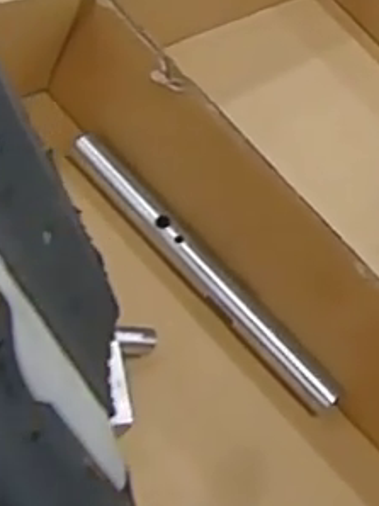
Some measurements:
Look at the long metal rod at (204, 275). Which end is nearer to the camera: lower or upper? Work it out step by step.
Ends: upper (75, 140); lower (333, 409)
Axis, lower to upper (right, down, forward): x=-0.68, y=-0.71, z=0.17
Result: Lower
